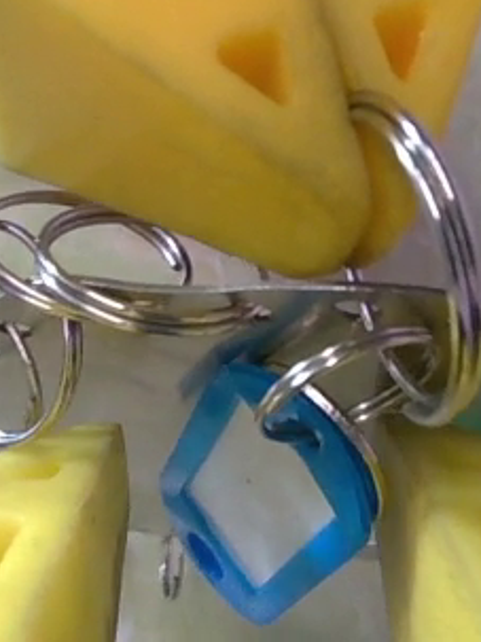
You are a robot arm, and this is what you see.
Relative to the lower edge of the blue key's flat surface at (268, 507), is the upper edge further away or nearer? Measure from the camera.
Nearer
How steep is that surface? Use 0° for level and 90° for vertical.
68 degrees
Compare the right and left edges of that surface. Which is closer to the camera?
The right edge
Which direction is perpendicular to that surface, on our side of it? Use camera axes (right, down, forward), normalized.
[-0.61, 0.36, -0.71]
